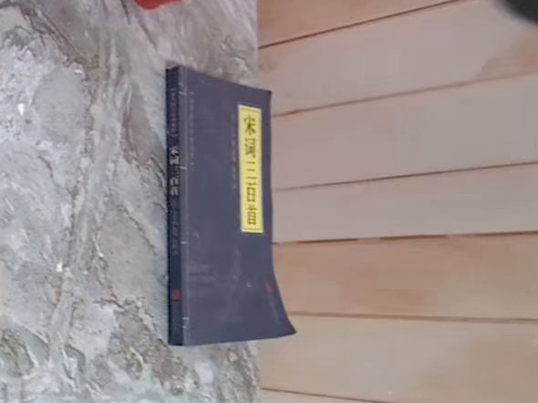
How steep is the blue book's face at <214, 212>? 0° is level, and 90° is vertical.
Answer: 9 deg
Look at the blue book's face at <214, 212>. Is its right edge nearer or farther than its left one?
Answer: farther
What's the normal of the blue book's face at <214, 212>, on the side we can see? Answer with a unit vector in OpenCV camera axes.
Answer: [0.91, -0.08, -0.40]
